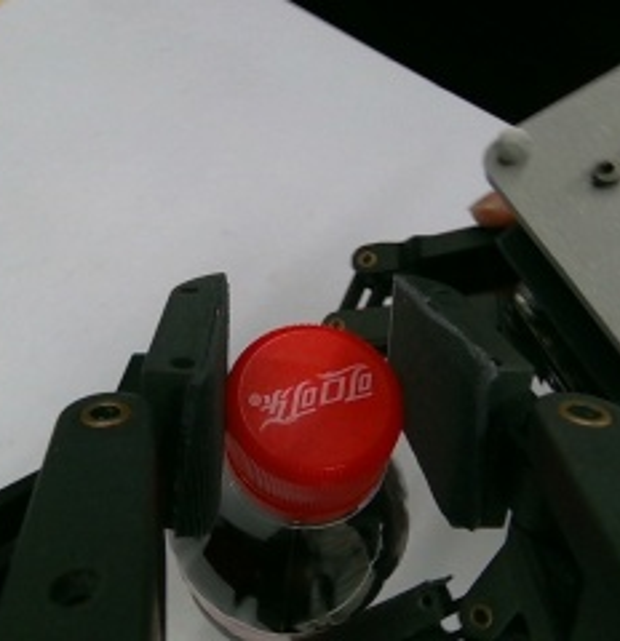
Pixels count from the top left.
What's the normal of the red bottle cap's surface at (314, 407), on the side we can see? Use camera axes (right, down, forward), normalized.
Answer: [0.10, -0.60, -0.79]
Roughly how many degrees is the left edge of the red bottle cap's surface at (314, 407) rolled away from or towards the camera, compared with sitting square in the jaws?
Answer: Towards by 3 degrees
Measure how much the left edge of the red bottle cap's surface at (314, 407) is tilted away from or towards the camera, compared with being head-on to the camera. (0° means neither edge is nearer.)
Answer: Towards by 7 degrees
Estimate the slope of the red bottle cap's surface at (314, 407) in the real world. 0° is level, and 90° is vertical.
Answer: 9 degrees
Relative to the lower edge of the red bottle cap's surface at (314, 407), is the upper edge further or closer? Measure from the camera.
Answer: Further
